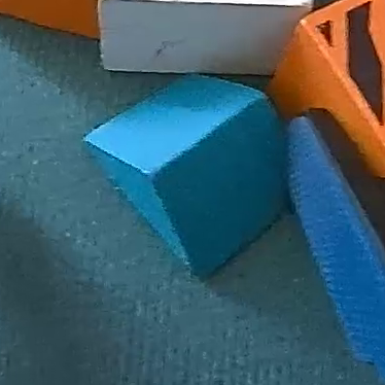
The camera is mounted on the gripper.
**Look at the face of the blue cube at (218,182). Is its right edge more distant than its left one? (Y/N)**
Y

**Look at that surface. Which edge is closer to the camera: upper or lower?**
Upper.

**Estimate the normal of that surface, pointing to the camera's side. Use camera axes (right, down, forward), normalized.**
[0.54, 0.33, -0.77]

